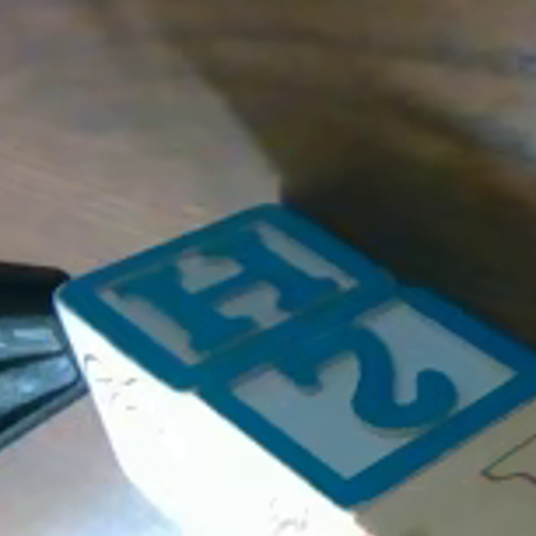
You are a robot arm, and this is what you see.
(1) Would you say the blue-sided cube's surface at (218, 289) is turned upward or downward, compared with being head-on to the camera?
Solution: Up.
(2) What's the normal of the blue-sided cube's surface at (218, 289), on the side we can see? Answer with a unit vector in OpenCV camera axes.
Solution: (-0.19, -0.83, -0.52)
